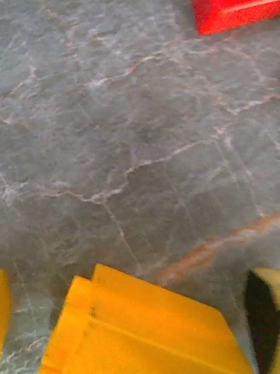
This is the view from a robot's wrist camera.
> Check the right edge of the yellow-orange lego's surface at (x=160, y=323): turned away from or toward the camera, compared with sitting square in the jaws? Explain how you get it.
Normal (right, down, forward): [0.37, -0.92, -0.11]
Line between the fingertips: [1.00, -0.02, 0.03]
Result: Away from the camera.
